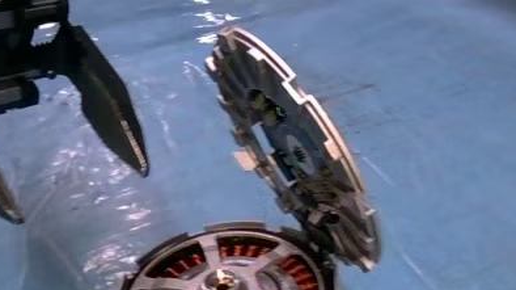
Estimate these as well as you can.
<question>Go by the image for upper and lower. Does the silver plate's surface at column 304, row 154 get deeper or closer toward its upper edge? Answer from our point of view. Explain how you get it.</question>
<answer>Normal (right, down, forward): x=-0.78, y=0.54, z=-0.31
Result: Closer</answer>
